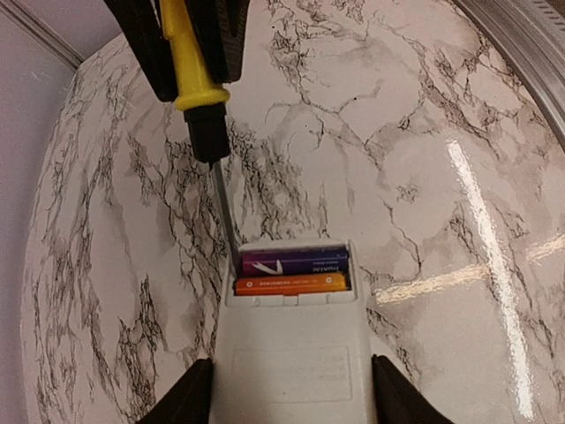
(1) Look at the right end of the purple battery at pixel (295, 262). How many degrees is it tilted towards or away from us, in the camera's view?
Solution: 4 deg towards
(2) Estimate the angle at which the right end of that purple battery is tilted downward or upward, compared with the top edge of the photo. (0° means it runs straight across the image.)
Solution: 3 deg up
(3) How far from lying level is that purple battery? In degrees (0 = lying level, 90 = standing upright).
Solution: 13 deg
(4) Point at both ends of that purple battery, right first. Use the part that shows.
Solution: (347, 259) and (242, 264)
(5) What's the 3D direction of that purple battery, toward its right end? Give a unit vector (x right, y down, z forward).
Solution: x=0.99, y=-0.06, z=-0.10
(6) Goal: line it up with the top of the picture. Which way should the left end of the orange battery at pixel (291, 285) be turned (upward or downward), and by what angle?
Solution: turn it 3 deg up
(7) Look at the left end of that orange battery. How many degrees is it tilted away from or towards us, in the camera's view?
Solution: 4 deg away
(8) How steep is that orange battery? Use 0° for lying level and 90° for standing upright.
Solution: 14 deg
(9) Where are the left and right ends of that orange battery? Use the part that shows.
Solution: (235, 287) and (346, 281)
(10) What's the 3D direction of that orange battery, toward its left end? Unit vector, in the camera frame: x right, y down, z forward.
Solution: x=-0.99, y=0.06, z=0.09
